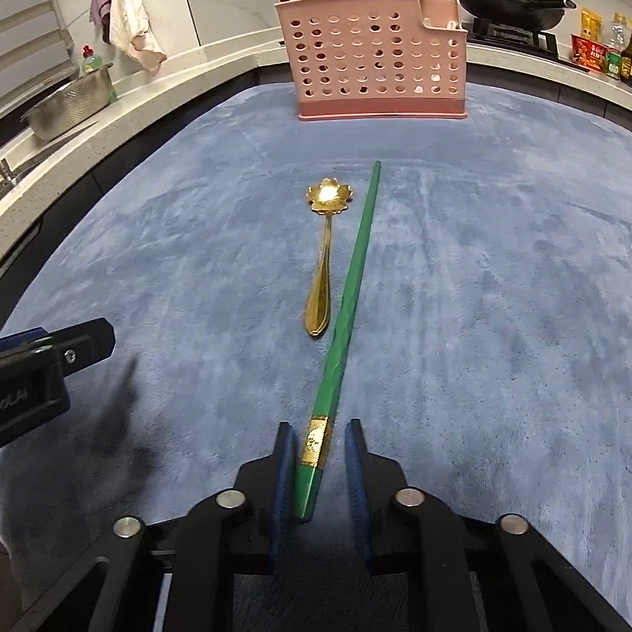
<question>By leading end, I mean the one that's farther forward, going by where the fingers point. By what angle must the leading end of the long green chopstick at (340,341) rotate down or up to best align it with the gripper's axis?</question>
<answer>turn it down by 43 degrees</answer>
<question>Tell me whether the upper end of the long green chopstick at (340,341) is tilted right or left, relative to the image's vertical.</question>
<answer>right</answer>
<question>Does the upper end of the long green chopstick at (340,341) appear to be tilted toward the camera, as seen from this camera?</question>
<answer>no</answer>
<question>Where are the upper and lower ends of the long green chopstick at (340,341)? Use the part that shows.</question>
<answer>(377,161) and (299,521)</answer>
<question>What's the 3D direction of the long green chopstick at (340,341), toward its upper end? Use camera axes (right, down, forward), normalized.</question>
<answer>[0.22, -0.77, 0.59]</answer>
